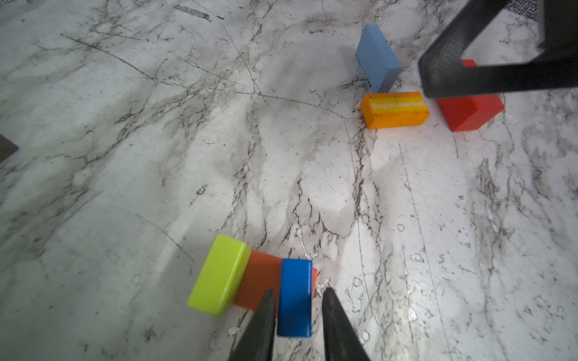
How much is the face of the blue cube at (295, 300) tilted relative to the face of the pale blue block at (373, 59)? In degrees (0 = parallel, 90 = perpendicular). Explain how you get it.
Normal (right, down, forward): [0.00, -0.43, -0.90]
Other normal: [-0.97, 0.18, -0.18]
Result: 85 degrees
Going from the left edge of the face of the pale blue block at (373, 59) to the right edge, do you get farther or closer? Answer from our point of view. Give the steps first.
Normal (right, down, forward): [-0.97, 0.18, -0.18]
Result: closer
